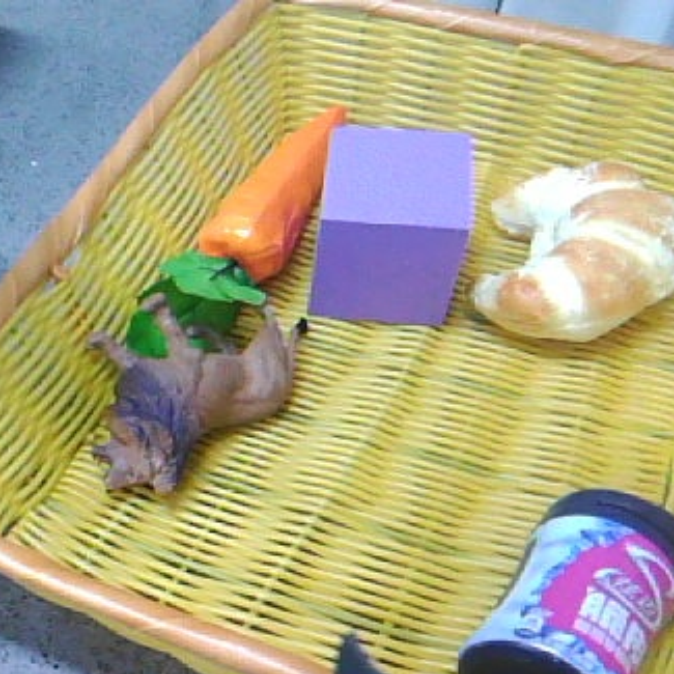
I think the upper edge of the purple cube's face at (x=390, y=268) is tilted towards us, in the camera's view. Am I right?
Yep.

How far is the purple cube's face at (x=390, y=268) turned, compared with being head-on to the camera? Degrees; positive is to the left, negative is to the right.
1

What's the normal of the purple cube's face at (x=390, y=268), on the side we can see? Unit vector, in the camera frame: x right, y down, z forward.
(-0.05, 0.74, -0.67)

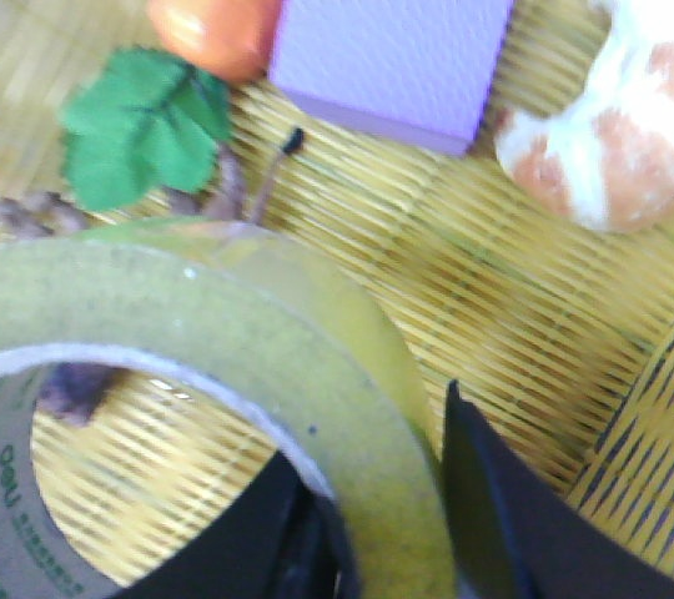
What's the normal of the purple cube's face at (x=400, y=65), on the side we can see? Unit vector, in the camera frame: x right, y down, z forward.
(-0.09, 0.20, -0.98)

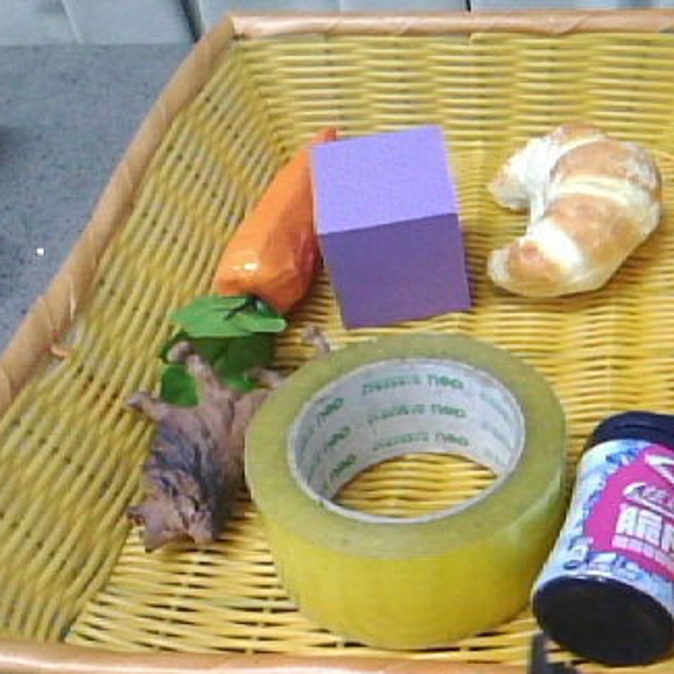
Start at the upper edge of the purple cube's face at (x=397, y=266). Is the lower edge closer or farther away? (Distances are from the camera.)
Farther away.

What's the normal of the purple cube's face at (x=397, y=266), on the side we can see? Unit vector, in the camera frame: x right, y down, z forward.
(0.07, 0.70, -0.71)

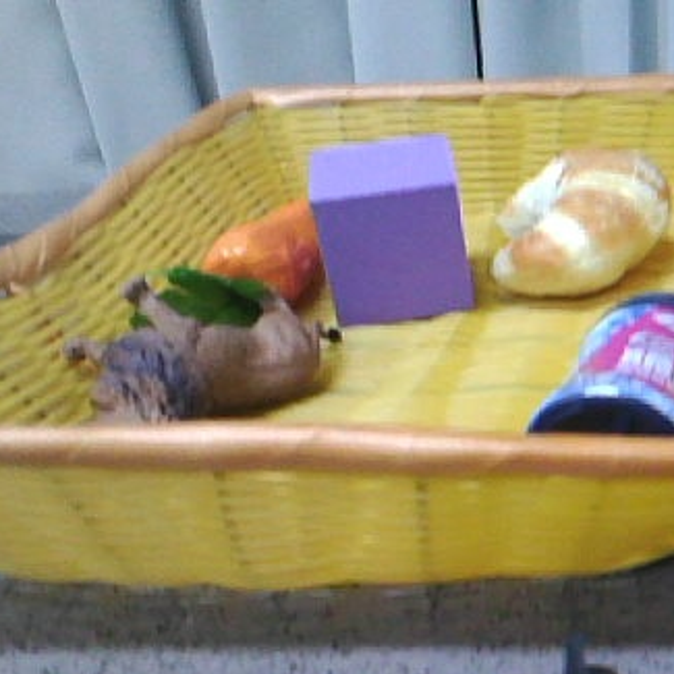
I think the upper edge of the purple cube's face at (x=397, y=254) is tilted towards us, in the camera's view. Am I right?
Yep.

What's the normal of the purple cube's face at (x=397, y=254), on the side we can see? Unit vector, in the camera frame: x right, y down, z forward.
(-0.01, 0.47, -0.88)

